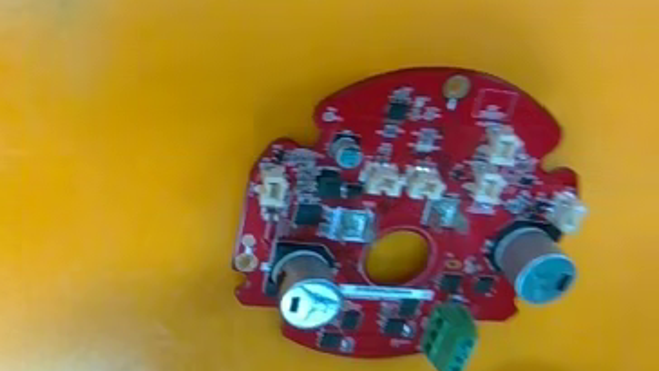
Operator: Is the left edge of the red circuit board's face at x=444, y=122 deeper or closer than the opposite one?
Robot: Closer.
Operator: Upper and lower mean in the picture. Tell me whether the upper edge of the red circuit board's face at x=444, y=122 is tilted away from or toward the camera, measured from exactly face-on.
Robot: Toward.
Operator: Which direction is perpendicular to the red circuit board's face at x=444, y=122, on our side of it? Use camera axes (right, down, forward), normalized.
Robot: x=0.22, y=0.46, z=-0.86
